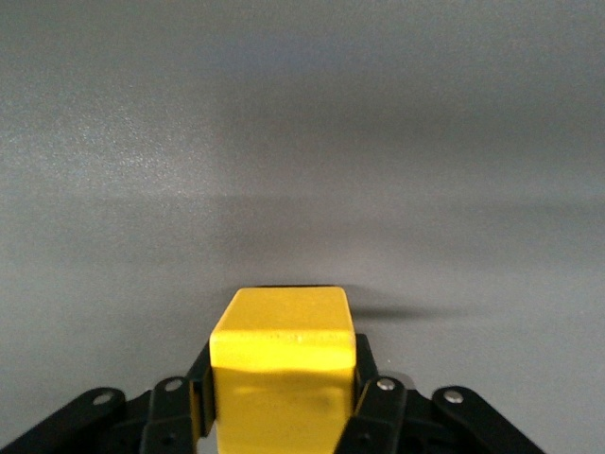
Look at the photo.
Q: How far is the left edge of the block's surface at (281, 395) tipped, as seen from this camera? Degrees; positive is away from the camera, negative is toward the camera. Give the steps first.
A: Normal (right, down, forward): [-0.02, 0.11, -0.99]
Result: 5
